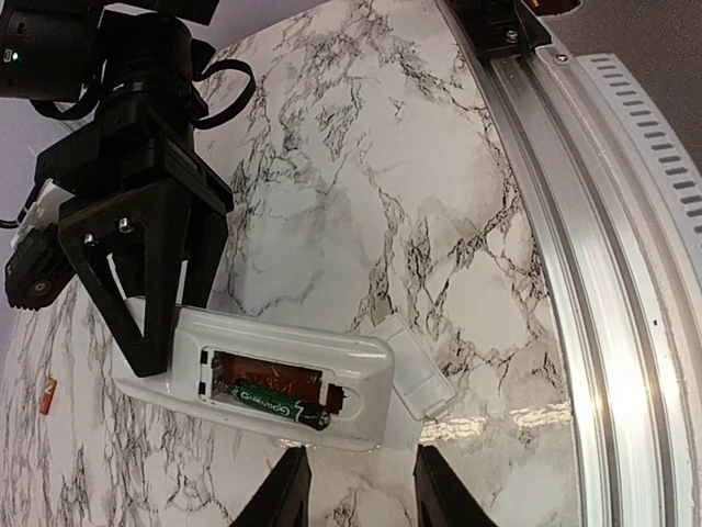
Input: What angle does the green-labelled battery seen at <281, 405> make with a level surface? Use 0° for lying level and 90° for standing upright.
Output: 5°
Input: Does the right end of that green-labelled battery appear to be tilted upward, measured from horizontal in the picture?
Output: No
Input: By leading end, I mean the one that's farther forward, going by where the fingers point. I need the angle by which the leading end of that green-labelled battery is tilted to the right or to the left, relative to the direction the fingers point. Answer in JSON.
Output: {"direction": "left", "degrees": 68}
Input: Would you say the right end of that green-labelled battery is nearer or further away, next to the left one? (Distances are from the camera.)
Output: Nearer
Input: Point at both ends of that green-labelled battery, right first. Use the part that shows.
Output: <330, 421> and <233, 388>
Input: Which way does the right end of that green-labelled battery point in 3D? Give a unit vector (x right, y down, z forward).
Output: (0.92, 0.13, -0.38)
